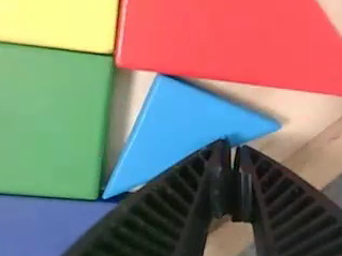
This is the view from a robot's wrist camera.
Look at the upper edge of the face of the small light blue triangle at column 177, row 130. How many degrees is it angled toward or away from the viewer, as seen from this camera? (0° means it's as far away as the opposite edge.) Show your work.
Normal (right, down, forward): [0.07, 0.32, -0.94]
Result: toward the viewer by 19 degrees
